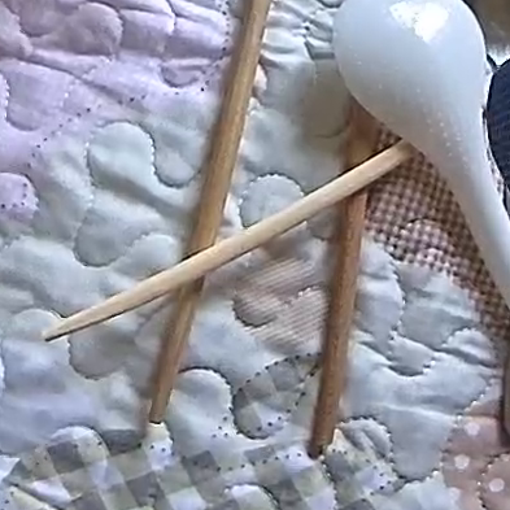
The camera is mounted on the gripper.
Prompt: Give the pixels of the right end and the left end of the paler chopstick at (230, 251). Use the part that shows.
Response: (410, 148) and (42, 339)

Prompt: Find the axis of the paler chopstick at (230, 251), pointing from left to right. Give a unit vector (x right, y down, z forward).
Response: x=0.87, y=-0.48, z=0.10

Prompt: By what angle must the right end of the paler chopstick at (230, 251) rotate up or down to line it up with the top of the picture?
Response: Turn it 27° down

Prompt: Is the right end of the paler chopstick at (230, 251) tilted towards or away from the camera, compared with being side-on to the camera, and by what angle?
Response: 4° away

